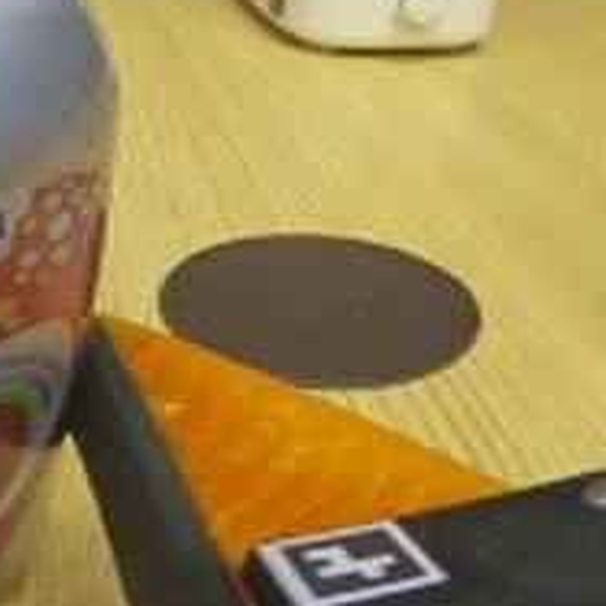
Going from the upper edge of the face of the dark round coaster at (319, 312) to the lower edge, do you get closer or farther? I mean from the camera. closer
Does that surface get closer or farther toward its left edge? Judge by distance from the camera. closer
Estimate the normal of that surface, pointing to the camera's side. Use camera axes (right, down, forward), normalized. x=0.20, y=-0.82, z=-0.53
